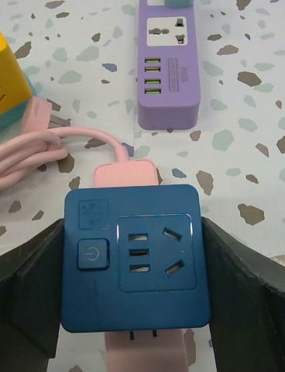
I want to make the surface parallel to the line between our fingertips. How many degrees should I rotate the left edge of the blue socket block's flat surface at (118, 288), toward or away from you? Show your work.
Normal (right, down, forward): x=-0.02, y=-0.27, z=-0.96
Line between the fingertips: x=1.00, y=0.00, z=0.02
Result: turn it 2 deg toward me
